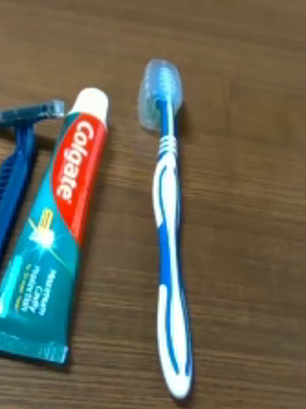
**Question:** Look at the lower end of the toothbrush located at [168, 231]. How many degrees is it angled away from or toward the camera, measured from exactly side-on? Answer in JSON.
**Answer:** {"direction": "toward", "degrees": 39}

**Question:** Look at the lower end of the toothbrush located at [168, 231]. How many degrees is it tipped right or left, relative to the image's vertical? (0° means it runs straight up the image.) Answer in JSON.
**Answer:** {"direction": "right", "degrees": 4}

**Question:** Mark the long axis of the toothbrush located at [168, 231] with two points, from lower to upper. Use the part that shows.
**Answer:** [179, 400] and [157, 59]

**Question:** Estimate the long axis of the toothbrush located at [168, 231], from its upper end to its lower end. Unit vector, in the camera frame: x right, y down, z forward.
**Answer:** x=0.04, y=0.79, z=-0.62

